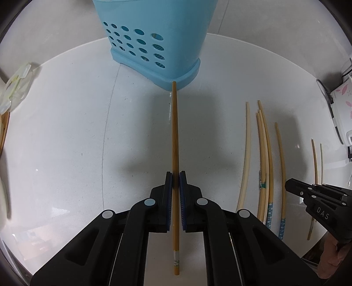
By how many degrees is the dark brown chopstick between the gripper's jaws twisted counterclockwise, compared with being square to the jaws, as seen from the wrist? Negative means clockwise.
1

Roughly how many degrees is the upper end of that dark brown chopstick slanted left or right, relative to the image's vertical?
Left by 1°

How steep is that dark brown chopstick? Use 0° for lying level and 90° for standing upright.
1°

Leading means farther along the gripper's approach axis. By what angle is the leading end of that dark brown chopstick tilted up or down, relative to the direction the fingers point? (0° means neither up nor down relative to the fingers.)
Up by 63°

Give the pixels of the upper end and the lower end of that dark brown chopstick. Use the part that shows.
(174, 81) and (176, 275)

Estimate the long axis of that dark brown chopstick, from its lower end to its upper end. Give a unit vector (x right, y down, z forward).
(-0.01, -0.98, 0.22)

